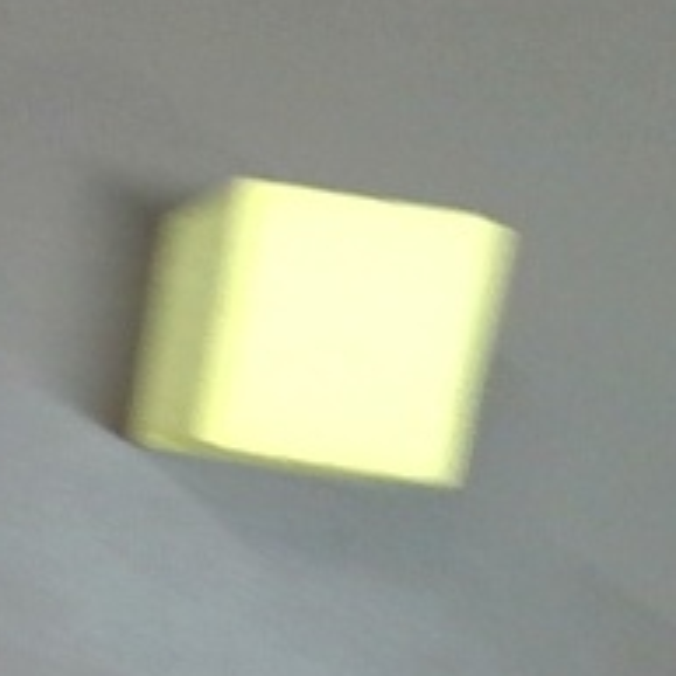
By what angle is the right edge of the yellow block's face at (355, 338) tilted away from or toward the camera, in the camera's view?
away from the camera by 23 degrees
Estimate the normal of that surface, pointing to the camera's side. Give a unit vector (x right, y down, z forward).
[0.37, -0.06, -0.93]
